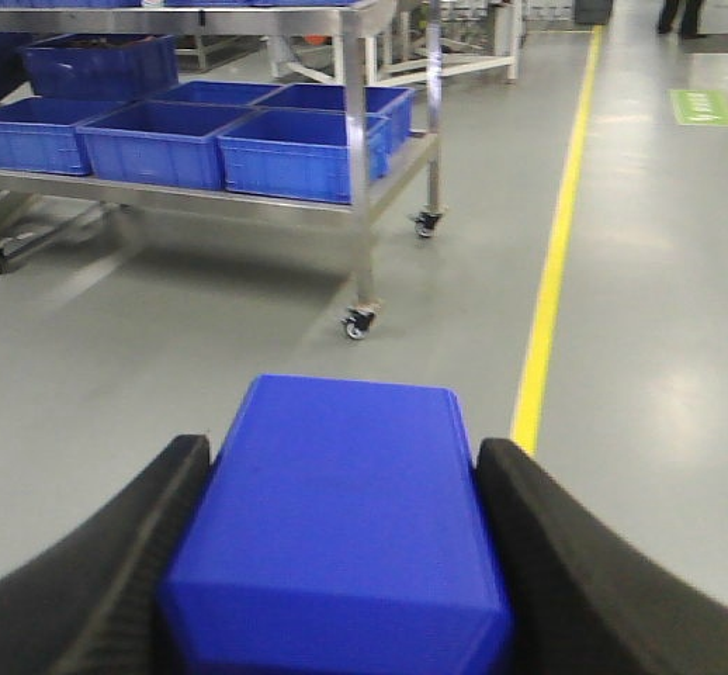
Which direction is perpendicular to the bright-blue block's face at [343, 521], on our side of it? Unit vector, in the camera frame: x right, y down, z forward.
(0.04, -0.92, -0.40)
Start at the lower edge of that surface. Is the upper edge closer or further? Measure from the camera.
further
